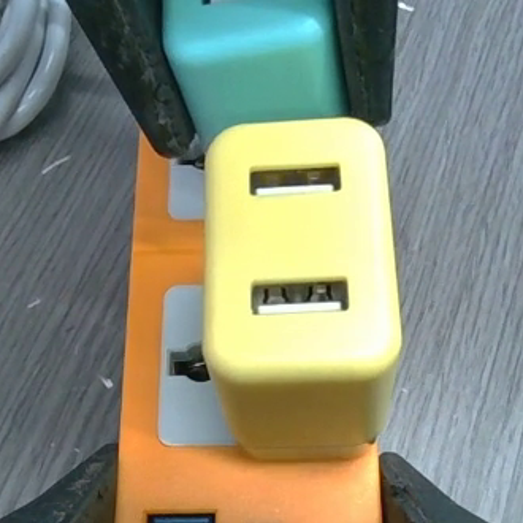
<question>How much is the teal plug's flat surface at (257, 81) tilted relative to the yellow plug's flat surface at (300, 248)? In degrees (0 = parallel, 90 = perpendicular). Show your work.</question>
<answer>Normal (right, down, forward): (-0.03, 0.78, -0.63)
Other normal: (-0.08, -0.48, -0.87)
Result: 80°.</answer>
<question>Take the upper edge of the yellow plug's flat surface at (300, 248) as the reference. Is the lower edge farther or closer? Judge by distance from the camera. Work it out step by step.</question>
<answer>Normal (right, down, forward): (-0.08, -0.48, -0.87)
Result: Closer.</answer>
